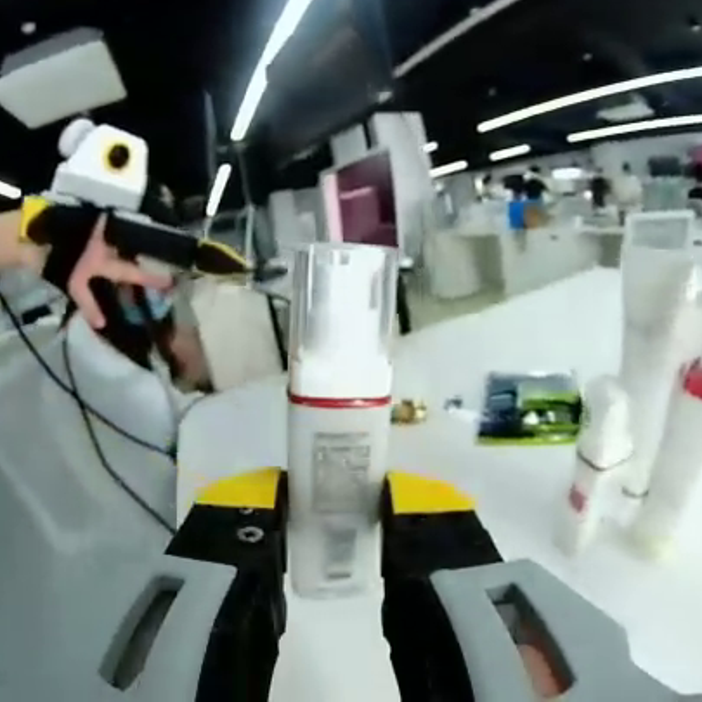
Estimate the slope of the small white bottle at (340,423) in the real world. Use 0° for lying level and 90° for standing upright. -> 76°
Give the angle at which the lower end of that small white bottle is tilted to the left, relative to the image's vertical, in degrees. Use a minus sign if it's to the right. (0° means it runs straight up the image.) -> 2
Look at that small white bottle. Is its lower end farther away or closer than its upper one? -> farther away
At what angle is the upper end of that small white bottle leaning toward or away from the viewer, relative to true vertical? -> away by 6°
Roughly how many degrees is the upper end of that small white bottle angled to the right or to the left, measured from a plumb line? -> right by 13°
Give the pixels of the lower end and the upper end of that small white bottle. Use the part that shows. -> (333,598) and (345,245)
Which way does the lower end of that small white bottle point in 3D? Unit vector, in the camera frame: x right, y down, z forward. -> x=-0.03, y=0.98, z=0.18
